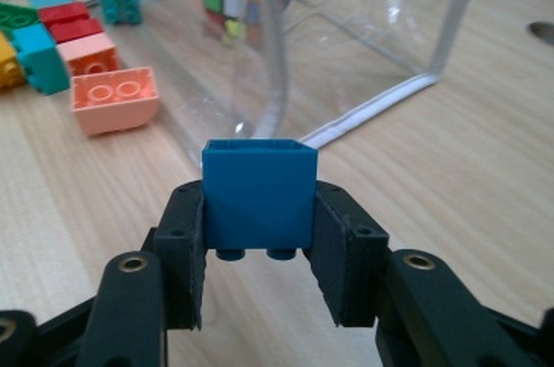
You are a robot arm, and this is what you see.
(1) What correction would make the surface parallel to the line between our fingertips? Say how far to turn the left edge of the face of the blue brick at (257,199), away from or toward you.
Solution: 0°
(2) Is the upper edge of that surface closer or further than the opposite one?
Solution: closer
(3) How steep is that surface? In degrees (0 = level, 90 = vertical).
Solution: 49°
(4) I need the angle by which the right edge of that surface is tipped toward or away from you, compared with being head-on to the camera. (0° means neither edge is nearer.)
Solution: 5° away
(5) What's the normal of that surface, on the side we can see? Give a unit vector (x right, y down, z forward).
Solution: (0.14, 0.21, -0.97)
